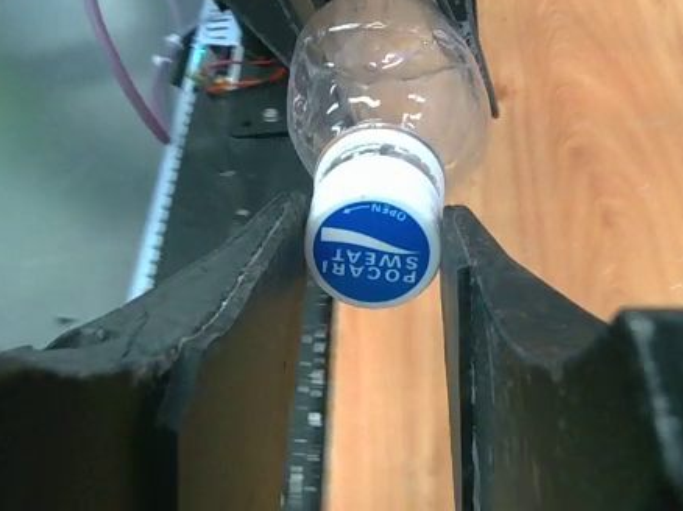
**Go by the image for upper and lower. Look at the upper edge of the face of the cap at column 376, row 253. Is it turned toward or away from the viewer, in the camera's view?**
toward the viewer

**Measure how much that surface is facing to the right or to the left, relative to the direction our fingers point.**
to the right by 3°

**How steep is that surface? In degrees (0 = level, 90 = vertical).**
56°

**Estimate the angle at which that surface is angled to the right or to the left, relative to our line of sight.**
0°

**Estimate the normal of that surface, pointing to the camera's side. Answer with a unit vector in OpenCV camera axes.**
[-0.05, 0.46, -0.89]

